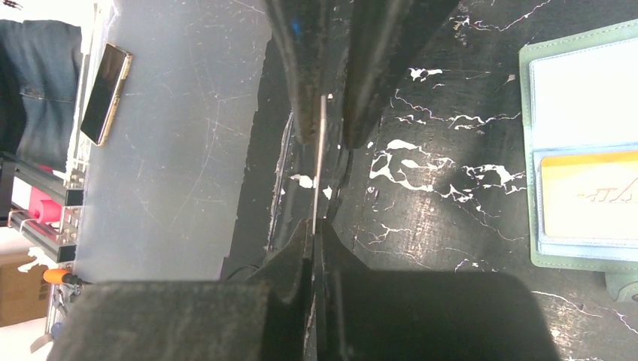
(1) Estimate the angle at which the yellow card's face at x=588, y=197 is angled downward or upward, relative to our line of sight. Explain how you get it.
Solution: Normal (right, down, forward): [-0.52, -0.05, -0.85]
Result: 0°
